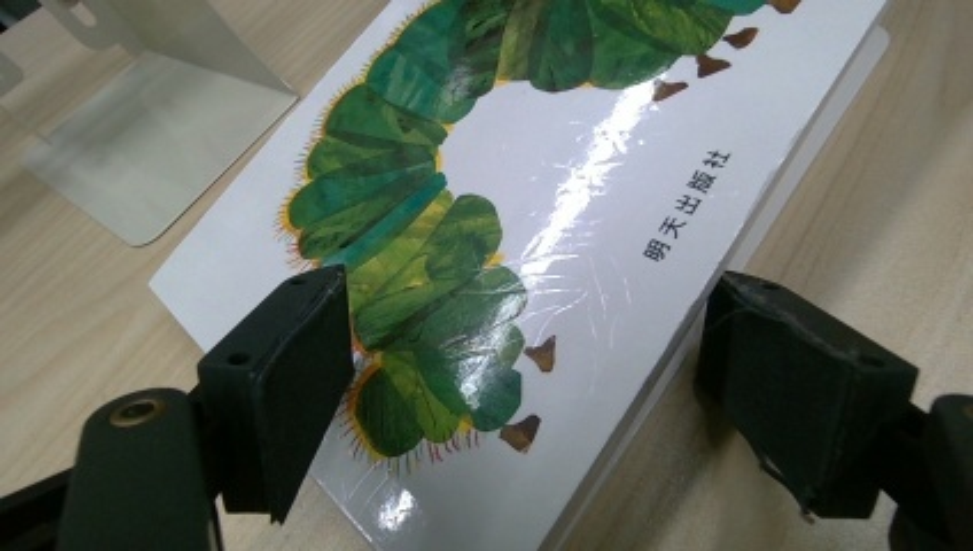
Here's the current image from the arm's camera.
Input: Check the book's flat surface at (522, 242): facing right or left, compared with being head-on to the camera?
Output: left
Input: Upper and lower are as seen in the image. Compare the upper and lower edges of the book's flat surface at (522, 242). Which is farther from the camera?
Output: upper
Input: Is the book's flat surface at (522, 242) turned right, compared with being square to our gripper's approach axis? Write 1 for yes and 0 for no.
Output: 0
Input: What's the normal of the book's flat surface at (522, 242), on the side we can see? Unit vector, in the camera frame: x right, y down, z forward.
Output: (-0.29, -0.39, -0.87)
